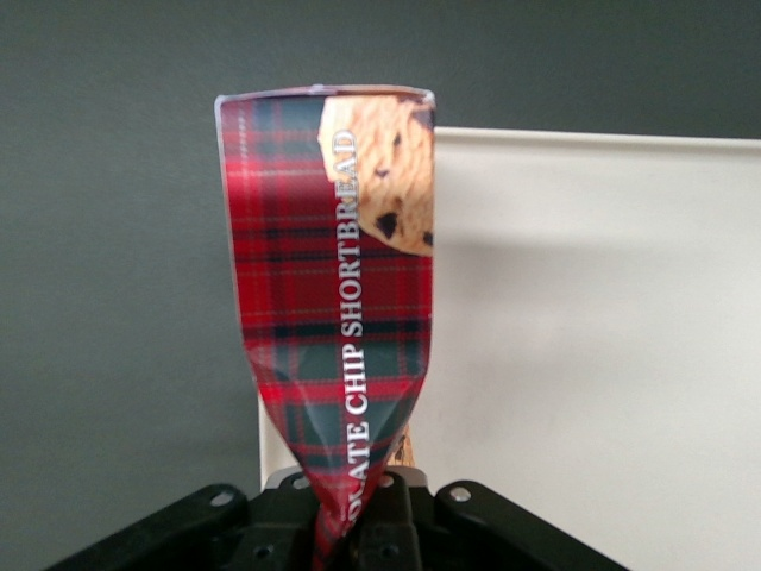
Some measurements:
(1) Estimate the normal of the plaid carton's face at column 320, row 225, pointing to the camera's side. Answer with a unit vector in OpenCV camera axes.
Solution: x=0.04, y=0.17, z=-0.99
